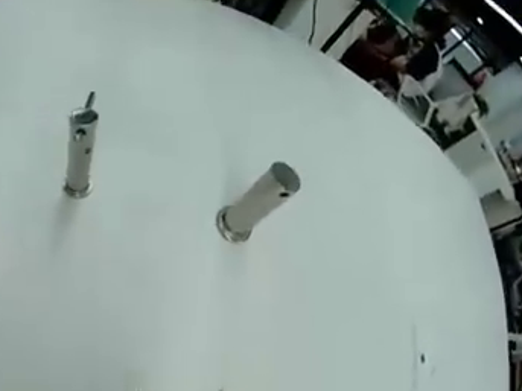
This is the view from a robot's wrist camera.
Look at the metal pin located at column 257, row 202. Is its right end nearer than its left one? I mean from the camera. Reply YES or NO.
YES
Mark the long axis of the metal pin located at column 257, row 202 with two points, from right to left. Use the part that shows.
column 292, row 169 and column 222, row 236
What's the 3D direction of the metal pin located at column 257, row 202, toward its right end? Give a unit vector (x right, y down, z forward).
[0.54, -0.53, -0.66]
